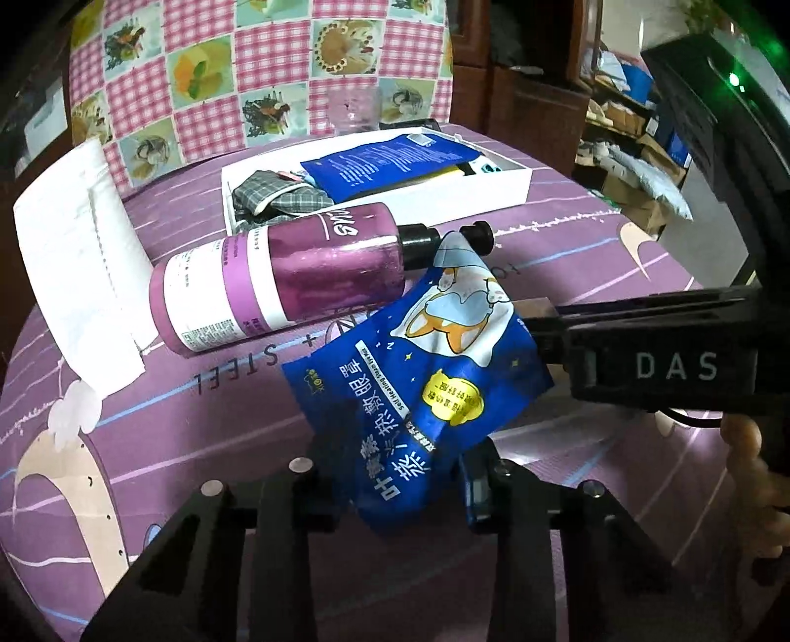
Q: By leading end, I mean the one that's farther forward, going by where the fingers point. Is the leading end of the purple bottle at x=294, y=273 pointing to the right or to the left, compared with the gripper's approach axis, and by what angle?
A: 73 degrees right
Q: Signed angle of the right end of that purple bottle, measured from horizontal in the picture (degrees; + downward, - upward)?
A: -16
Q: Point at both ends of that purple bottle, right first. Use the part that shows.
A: x=441, y=240 and x=153, y=320
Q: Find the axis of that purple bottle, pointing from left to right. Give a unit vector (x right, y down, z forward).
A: x=0.94, y=-0.26, z=0.22
